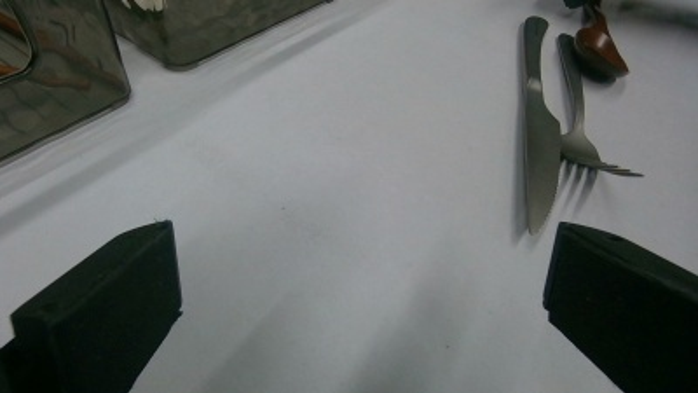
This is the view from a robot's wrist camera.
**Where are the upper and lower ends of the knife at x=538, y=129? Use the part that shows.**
x=529, y=18 and x=546, y=233

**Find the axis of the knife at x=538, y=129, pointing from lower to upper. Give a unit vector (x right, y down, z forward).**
(0.26, -0.70, 0.66)

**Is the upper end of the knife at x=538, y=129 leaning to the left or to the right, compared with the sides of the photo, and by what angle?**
To the left by 5°.

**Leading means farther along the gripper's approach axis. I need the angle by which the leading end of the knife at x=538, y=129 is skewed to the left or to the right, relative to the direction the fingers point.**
To the right by 20°.

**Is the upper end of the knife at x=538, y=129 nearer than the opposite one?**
No.

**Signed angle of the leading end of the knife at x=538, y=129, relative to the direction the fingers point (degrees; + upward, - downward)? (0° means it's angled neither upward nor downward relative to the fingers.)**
32

